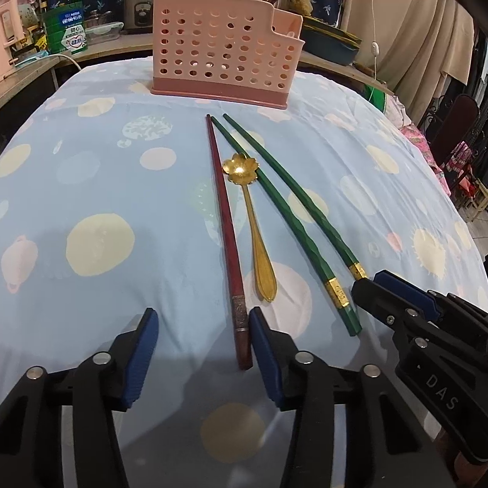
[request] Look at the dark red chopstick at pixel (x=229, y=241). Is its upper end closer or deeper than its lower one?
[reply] Deeper
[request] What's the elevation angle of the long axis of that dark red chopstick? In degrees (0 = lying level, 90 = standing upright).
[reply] 1 deg
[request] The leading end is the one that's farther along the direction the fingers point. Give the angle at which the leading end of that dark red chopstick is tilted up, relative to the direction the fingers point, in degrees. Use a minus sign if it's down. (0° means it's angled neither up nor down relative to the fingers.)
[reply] 44
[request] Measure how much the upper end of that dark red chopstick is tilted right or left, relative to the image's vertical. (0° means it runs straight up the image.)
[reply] Left by 8 deg
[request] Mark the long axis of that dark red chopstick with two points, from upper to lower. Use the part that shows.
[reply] (x=207, y=114) and (x=245, y=369)
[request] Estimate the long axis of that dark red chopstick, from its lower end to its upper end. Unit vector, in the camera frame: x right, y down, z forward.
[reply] x=-0.15, y=-0.85, z=0.51
